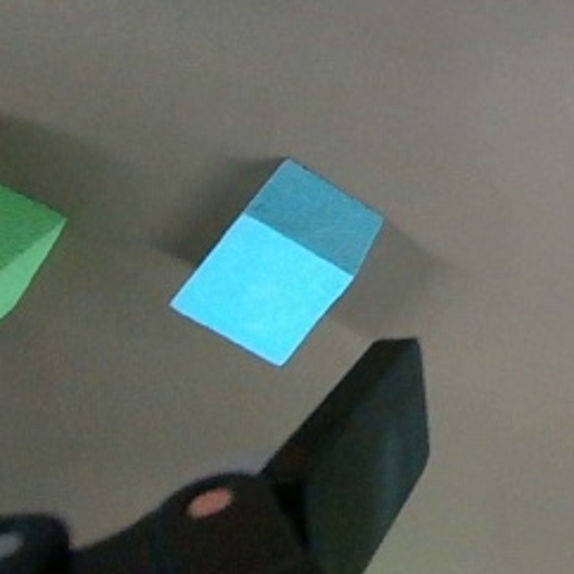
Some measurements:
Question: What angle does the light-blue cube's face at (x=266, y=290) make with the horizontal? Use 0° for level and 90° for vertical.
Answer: 1 degree

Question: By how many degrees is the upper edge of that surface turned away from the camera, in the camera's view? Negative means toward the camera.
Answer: -32

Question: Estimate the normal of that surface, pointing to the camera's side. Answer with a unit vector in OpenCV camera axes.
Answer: (-0.27, 0.50, -0.82)

